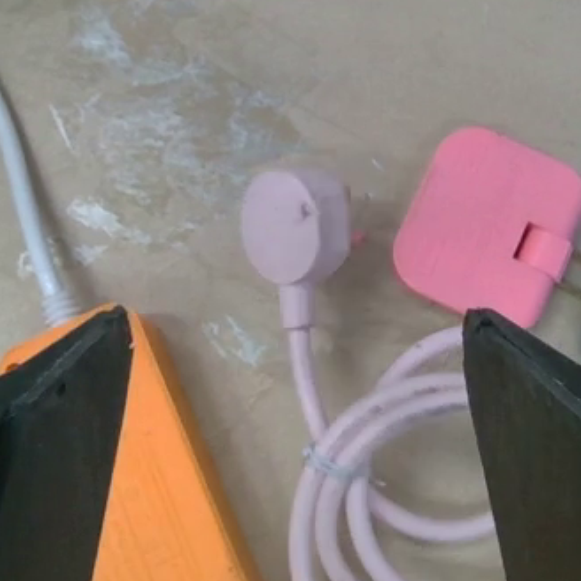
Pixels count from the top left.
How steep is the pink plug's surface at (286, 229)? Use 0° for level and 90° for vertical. 34°
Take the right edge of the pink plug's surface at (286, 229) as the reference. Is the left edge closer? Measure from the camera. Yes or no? no
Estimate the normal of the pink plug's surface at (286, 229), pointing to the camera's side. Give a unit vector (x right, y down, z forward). (-0.60, -0.07, -0.80)
